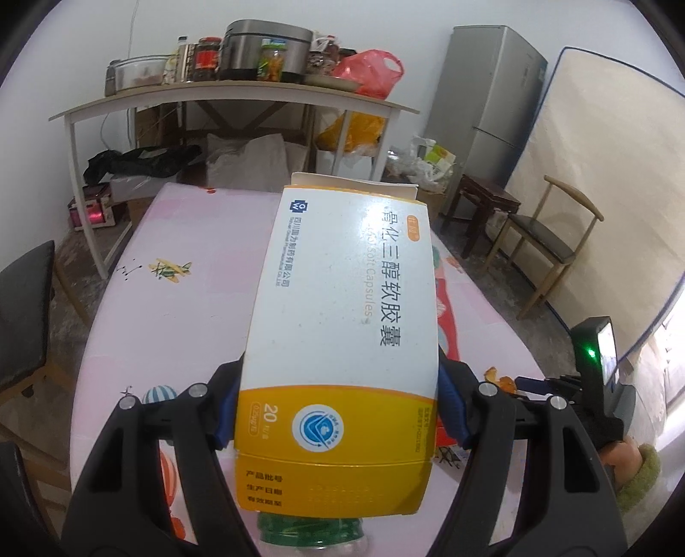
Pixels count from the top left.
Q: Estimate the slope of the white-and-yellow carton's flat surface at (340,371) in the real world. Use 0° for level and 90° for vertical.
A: 25°
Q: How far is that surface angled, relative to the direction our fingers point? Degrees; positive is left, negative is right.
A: -6
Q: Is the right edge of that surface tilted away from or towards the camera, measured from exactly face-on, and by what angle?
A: Away from the camera by 4°
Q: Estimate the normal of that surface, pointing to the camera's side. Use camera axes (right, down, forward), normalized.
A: x=0.08, y=-0.44, z=-0.89
